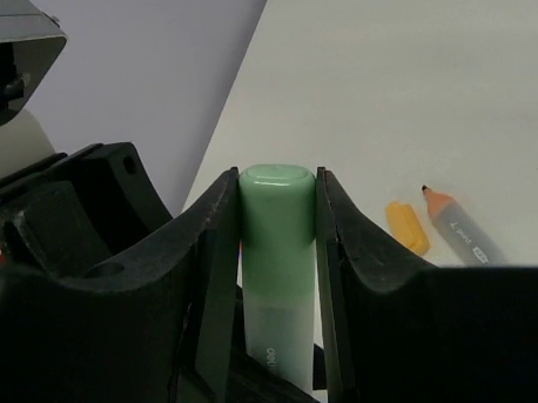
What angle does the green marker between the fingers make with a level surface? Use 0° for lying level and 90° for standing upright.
36 degrees

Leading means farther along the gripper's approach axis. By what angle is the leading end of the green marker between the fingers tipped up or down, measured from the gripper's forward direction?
up by 62 degrees

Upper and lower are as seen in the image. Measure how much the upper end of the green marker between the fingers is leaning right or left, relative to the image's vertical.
left by 2 degrees

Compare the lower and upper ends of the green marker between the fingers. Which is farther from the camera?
the lower end

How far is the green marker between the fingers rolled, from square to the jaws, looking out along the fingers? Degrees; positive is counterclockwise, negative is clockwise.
0

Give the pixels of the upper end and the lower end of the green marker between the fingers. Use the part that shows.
275,165 and 284,394

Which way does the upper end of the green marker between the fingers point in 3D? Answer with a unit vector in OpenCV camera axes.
x=-0.04, y=-0.85, z=-0.52

